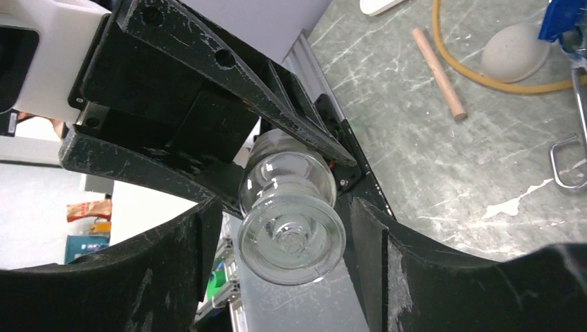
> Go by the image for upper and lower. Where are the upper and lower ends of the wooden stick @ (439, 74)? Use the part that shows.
(415, 28) and (461, 119)
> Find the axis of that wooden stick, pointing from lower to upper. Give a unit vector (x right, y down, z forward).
x=-0.17, y=-0.89, z=0.43
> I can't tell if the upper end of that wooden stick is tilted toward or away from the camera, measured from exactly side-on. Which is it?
away from the camera
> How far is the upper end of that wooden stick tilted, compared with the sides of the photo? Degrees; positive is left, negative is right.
27
